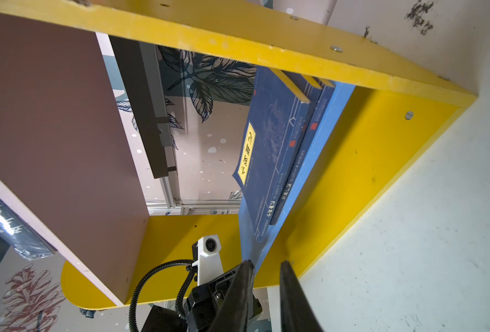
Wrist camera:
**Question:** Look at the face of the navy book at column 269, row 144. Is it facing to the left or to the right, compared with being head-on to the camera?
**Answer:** left

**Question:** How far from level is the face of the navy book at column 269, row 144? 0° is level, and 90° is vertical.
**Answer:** 10 degrees

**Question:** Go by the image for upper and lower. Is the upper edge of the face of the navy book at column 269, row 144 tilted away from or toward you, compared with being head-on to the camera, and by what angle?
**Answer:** toward by 3 degrees

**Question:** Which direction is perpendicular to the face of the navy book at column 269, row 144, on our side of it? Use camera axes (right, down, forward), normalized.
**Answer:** x=-0.95, y=0.06, z=-0.30

